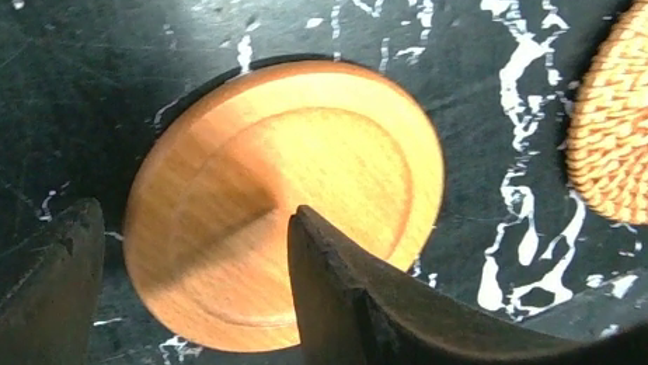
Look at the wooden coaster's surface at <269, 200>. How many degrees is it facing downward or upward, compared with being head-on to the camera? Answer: 33° down.
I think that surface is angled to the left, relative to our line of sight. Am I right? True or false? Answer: False.
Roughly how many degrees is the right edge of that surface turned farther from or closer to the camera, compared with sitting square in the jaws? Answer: 15° farther.
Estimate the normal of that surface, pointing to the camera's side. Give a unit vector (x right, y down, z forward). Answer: (0.42, 0.48, -0.77)
